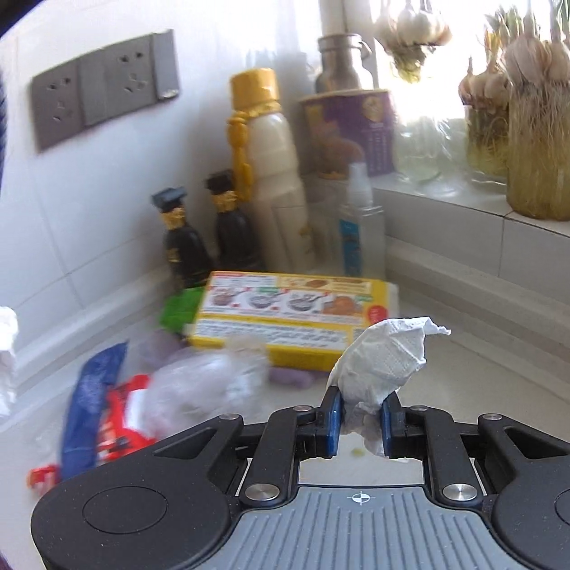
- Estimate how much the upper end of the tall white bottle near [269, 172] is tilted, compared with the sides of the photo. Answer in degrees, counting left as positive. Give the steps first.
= Ends: upper [247, 70]; lower [295, 274]
Result: 13
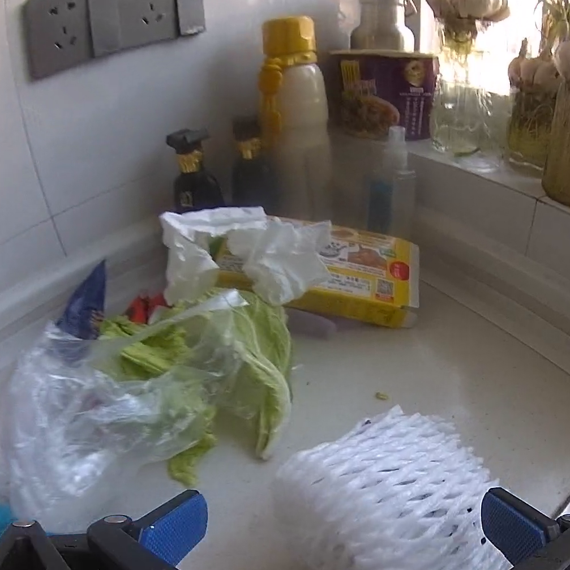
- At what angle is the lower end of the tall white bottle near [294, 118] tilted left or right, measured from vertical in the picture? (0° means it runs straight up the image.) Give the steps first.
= Ends: lower [308, 221]; upper [280, 17]
Result: Right by 8 deg
